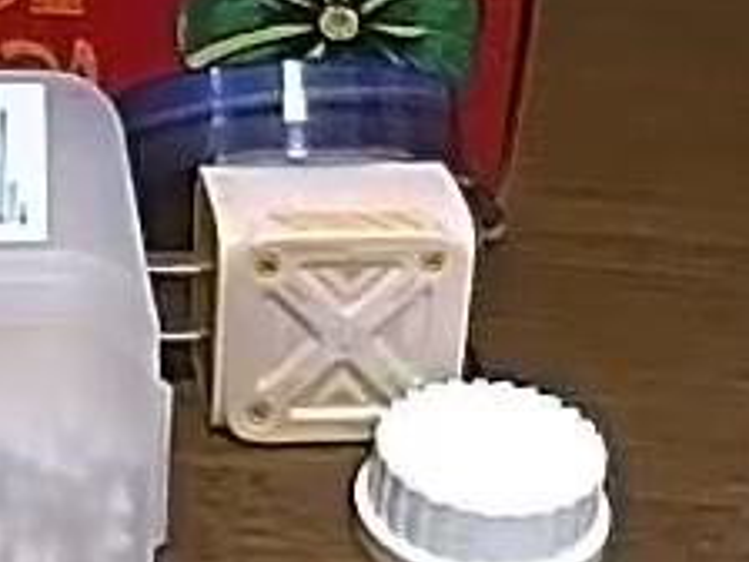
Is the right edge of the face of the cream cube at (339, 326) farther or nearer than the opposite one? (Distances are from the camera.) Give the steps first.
Normal (right, down, forward): [0.18, 0.45, -0.87]
Result: farther

